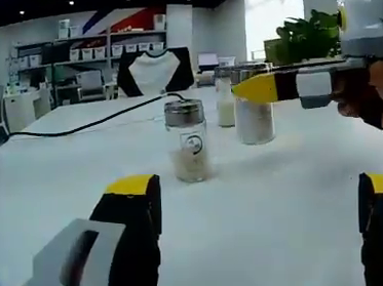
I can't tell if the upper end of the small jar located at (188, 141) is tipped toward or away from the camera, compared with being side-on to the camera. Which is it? Toward.
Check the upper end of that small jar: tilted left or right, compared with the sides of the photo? Left.
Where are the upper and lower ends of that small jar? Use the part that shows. (182, 100) and (196, 182)
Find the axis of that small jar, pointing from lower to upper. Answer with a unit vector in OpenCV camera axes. (-0.14, -0.95, -0.26)
